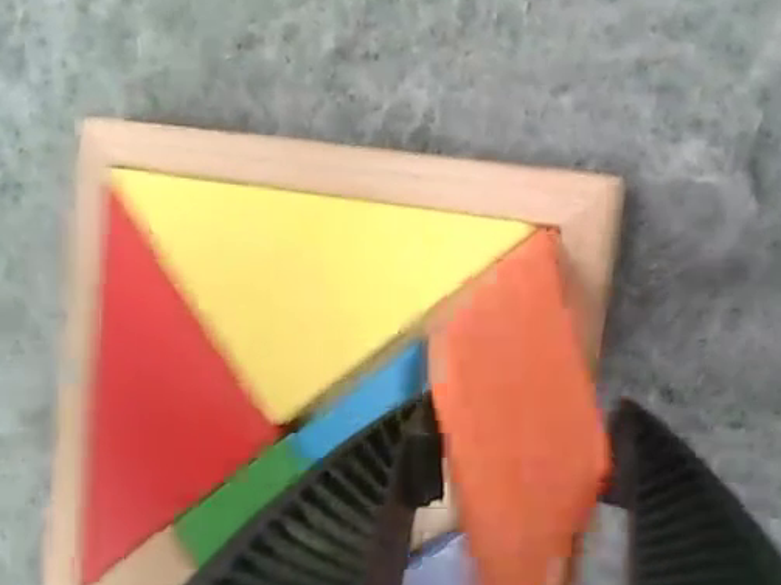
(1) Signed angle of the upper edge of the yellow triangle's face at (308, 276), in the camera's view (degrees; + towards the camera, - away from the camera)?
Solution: 4
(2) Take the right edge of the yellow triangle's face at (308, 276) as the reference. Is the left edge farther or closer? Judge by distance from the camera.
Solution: Farther
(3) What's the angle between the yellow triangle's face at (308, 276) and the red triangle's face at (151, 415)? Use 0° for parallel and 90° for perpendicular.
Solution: 1 degree
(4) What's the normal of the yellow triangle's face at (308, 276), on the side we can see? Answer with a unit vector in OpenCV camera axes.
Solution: (-0.45, 0.07, -0.89)
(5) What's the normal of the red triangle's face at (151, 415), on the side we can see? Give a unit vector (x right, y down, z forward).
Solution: (-0.45, 0.06, -0.89)
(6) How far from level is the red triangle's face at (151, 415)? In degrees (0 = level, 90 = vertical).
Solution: 1 degree
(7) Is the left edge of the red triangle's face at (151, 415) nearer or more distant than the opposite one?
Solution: More distant
